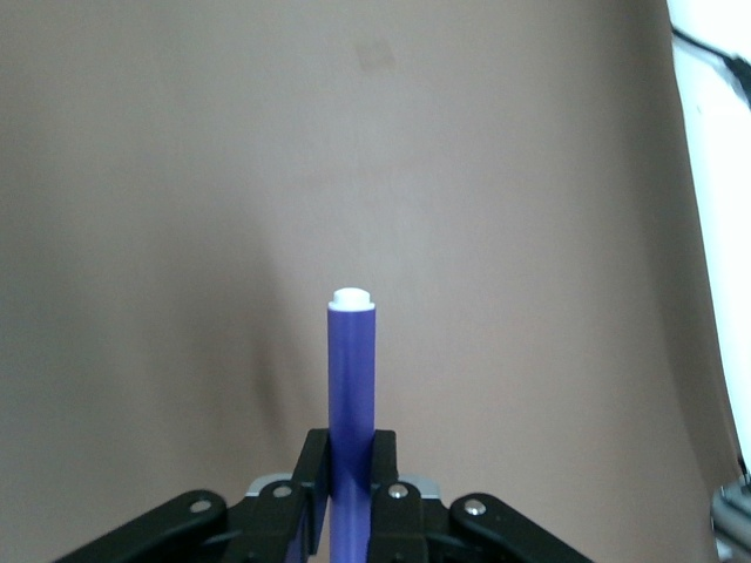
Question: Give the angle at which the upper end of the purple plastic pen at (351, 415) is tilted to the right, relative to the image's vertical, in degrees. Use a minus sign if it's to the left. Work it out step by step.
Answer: Ends: upper (352, 287); lower (349, 562)
Result: 1

